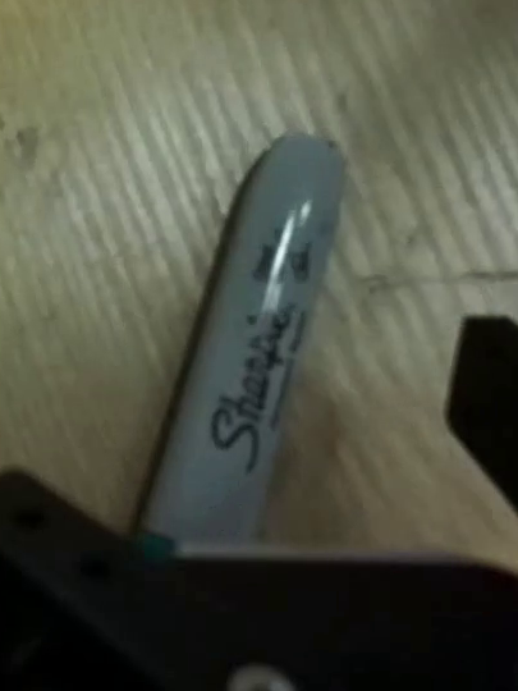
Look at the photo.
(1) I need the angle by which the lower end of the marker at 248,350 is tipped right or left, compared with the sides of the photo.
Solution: 15° left.
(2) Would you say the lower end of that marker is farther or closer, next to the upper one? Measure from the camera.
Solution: Closer.
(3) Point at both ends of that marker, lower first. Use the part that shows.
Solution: 188,568 and 308,135
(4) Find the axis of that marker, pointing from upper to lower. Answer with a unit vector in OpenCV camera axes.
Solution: [-0.26, 0.94, -0.22]
